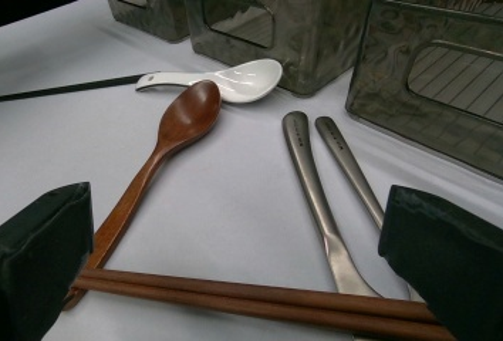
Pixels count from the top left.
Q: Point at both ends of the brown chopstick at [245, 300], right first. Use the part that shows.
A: [452, 328] and [76, 276]
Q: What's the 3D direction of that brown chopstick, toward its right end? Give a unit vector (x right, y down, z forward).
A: x=0.99, y=0.03, z=-0.10
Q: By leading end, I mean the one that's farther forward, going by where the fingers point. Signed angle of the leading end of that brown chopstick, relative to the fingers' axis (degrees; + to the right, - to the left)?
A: -75
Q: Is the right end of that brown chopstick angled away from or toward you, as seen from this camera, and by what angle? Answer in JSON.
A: {"direction": "toward", "degrees": 7}
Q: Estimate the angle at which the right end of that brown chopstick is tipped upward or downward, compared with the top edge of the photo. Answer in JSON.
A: {"direction": "down", "degrees": 8}
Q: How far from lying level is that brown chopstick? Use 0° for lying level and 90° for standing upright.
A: 0 deg
